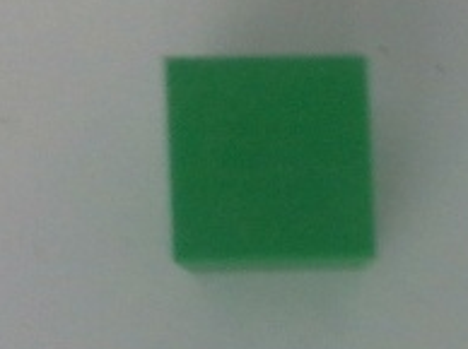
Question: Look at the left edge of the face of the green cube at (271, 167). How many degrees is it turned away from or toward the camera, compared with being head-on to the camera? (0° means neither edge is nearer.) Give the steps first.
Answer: Normal (right, down, forward): x=-0.05, y=-0.12, z=-0.99
Result: 1 degree away.

